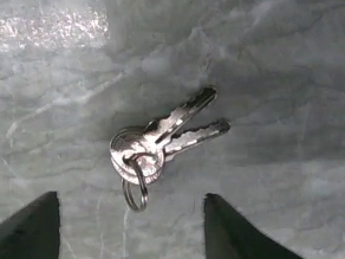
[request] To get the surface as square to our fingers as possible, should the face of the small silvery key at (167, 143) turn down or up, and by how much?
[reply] turn it 15 degrees down
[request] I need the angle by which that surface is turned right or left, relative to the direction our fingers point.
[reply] 8 degrees left
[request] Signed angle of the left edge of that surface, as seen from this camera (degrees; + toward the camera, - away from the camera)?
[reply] -8
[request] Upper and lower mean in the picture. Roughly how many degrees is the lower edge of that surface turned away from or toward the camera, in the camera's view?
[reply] 35 degrees away
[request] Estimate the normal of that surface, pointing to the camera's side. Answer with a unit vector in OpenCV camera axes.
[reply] x=-0.10, y=0.54, z=-0.84
